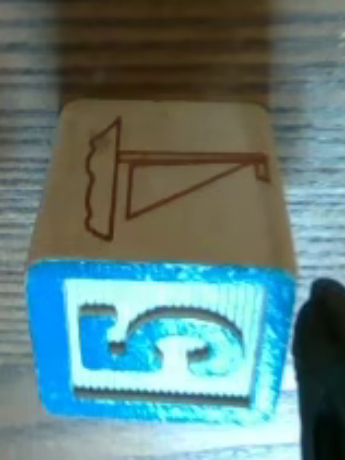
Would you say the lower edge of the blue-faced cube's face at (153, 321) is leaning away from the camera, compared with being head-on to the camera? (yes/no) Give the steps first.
Normal (right, down, forward): (-0.05, 0.61, -0.79)
Result: Yes
